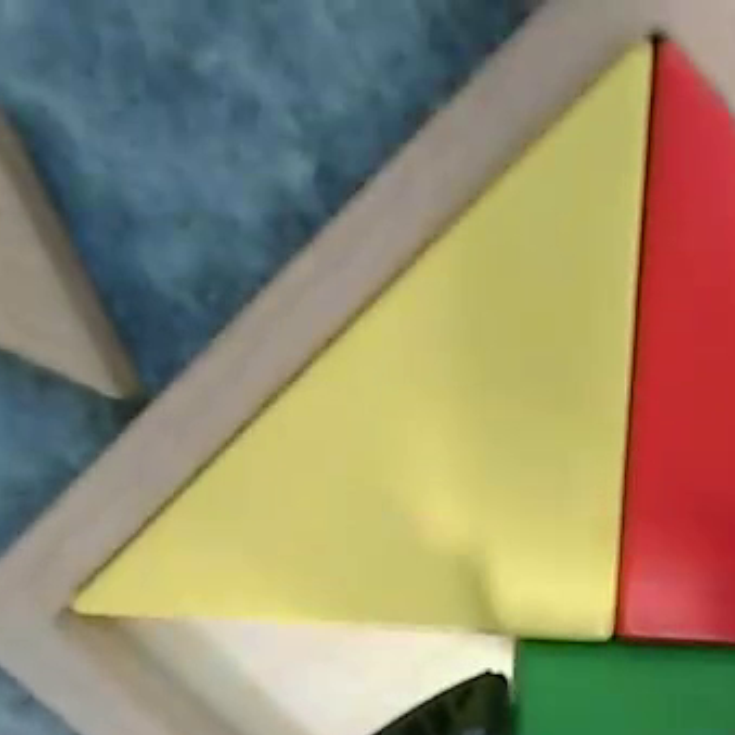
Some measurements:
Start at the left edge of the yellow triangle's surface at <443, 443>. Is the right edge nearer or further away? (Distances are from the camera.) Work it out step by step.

Normal (right, down, forward): x=-0.23, y=0.15, z=-0.96
Result: nearer

